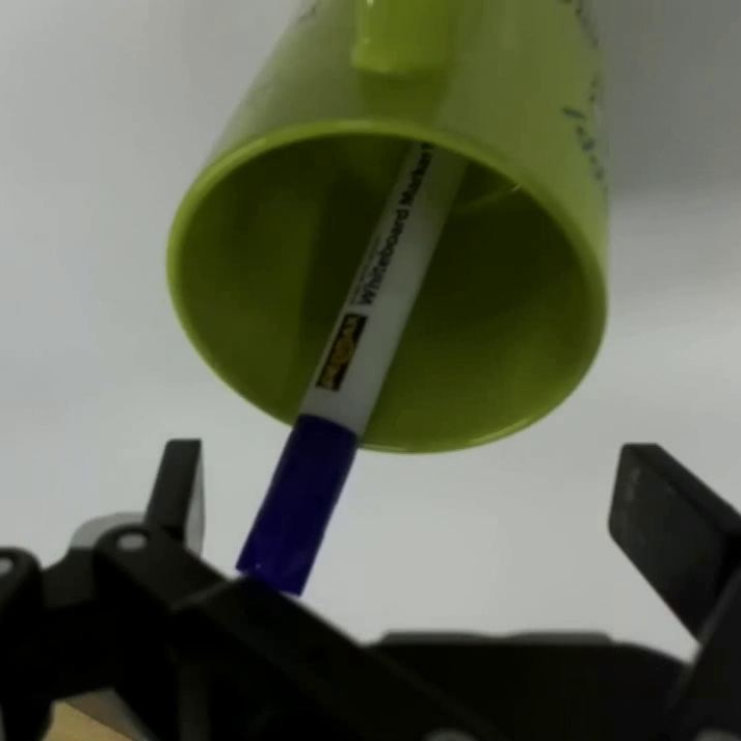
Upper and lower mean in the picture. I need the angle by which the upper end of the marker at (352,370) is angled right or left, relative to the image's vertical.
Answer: 22° right.
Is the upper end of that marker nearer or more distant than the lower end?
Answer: More distant.
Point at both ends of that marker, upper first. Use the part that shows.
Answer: (443,149) and (265,584)
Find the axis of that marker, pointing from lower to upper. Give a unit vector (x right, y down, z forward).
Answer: [0.35, -0.88, 0.33]
